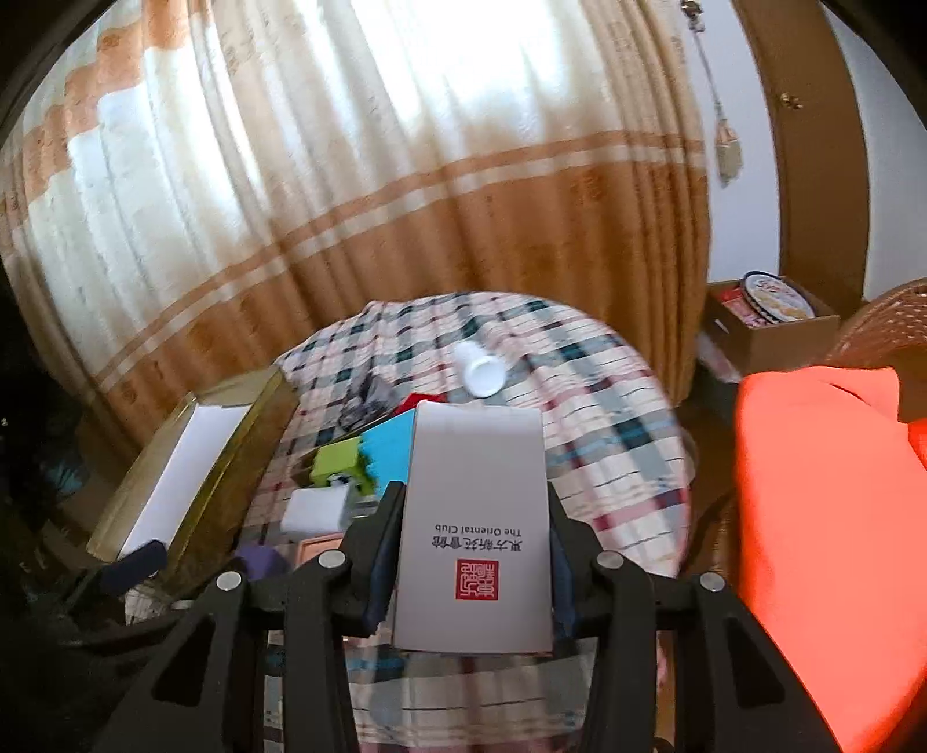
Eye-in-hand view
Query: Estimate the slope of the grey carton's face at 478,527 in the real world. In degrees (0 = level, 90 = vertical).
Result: 25°
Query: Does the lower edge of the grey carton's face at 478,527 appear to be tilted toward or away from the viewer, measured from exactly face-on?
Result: Toward
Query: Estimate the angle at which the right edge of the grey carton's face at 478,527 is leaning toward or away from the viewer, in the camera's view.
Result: 6° away
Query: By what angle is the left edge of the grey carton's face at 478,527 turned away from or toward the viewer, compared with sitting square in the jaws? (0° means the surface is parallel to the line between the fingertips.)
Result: 4° toward
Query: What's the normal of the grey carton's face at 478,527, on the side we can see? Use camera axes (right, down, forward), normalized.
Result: x=0.06, y=-0.64, z=-0.76
